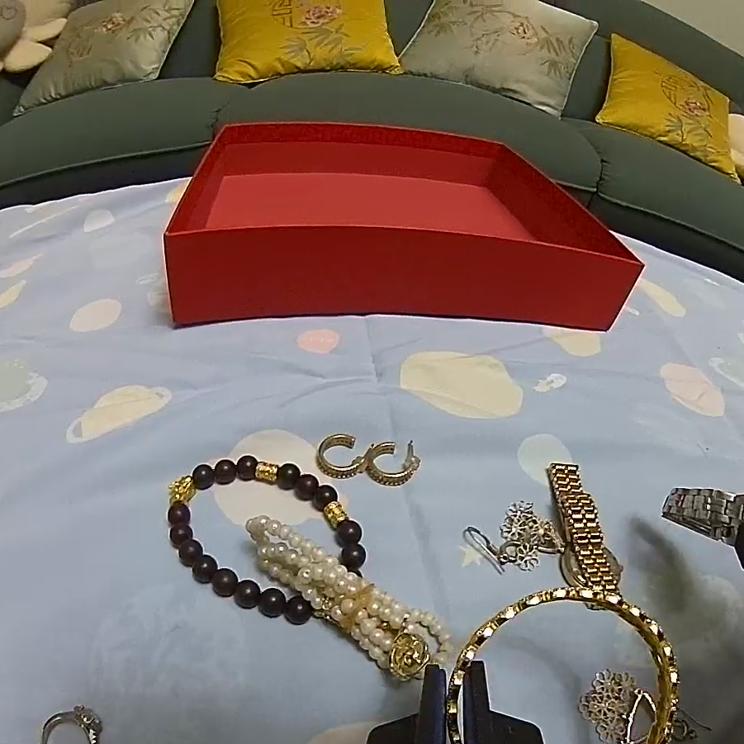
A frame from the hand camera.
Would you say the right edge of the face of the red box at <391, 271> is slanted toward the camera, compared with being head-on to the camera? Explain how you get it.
Normal (right, down, forward): [0.15, 0.67, -0.72]
Result: No.
